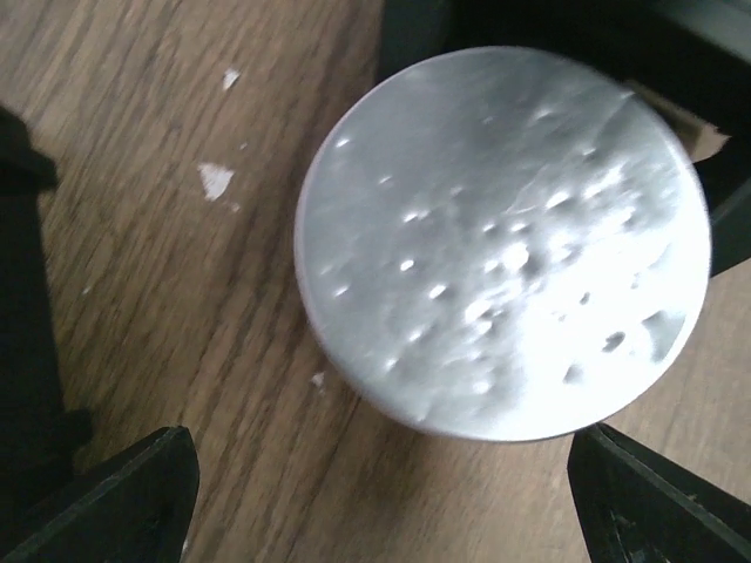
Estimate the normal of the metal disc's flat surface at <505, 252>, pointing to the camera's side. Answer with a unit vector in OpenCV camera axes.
x=-0.04, y=-0.20, z=-0.98

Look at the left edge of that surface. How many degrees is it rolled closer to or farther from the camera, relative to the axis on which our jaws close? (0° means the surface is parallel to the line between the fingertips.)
Farther from the camera by 1°.

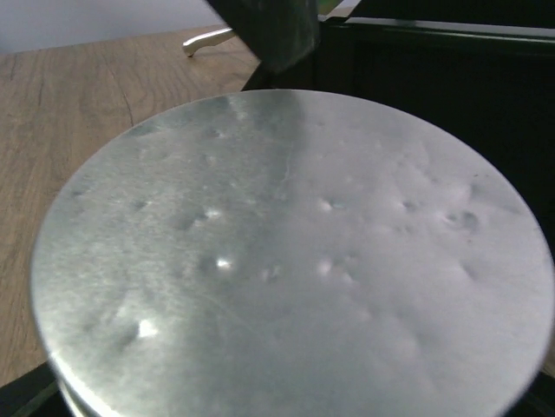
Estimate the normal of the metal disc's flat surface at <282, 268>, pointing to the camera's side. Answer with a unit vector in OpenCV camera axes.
x=0.00, y=-0.71, z=-0.70

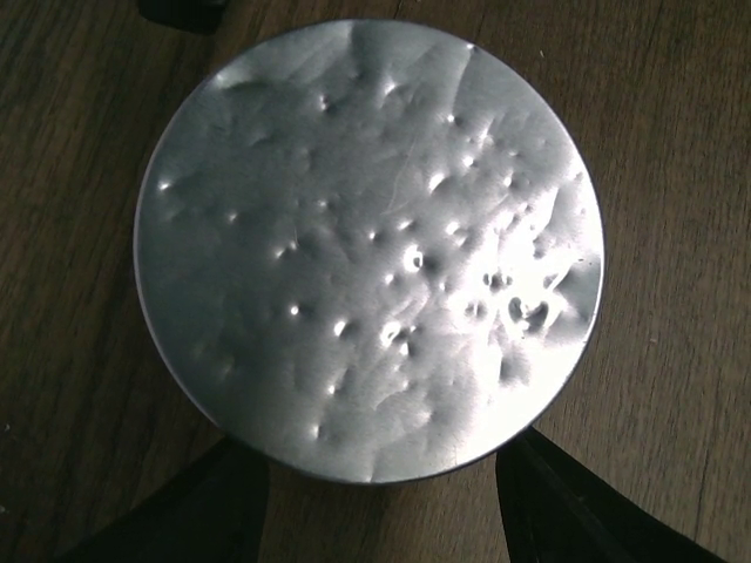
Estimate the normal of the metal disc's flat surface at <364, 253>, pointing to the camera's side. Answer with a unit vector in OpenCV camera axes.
x=0.05, y=-0.12, z=-0.99

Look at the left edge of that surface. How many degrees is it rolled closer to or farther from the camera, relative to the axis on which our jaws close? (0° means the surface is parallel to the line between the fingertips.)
Closer to the camera by 4°.

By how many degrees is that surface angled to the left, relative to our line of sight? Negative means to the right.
-2

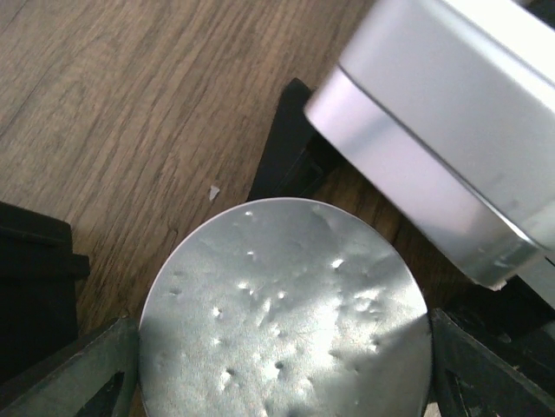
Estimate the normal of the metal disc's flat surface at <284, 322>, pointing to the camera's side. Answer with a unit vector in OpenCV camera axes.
x=-0.07, y=-0.30, z=-0.95

